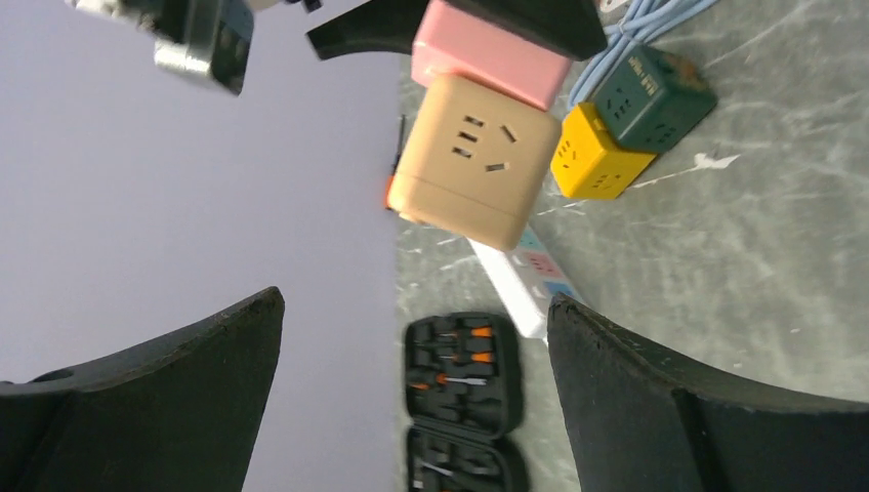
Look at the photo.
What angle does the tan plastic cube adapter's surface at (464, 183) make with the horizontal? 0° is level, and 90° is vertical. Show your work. Normal (right, down, forward): x=0.10, y=0.13, z=-0.99
Up: x=-0.87, y=-0.08, z=-0.48
Result: 68 deg
